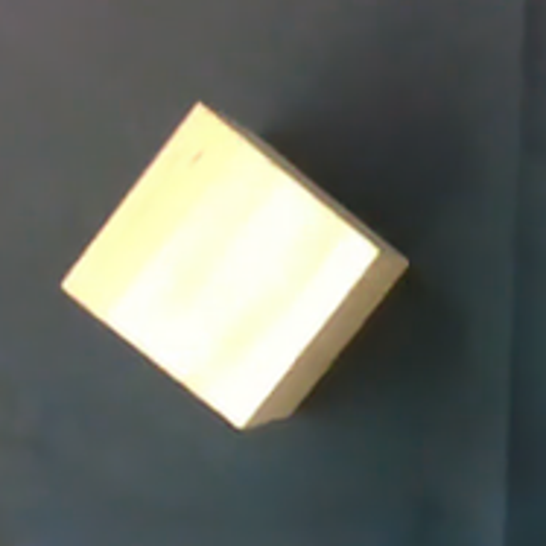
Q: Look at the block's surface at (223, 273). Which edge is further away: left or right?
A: left
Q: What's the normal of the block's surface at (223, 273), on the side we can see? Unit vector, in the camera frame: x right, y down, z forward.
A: x=-0.22, y=-0.04, z=-0.98
